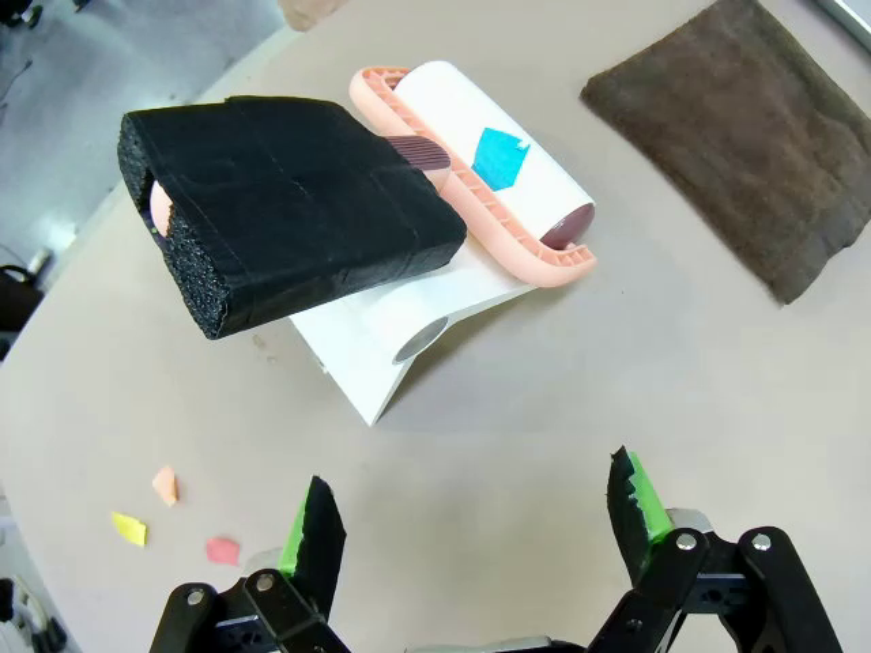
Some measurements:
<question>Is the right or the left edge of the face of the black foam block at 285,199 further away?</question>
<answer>The right edge</answer>
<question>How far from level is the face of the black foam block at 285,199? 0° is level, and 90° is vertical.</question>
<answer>47 deg</answer>
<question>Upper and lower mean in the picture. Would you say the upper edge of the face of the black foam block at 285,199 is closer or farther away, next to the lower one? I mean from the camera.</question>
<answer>Farther away</answer>
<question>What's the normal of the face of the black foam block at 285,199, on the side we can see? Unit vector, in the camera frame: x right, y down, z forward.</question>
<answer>x=0.47, y=-0.54, z=-0.70</answer>
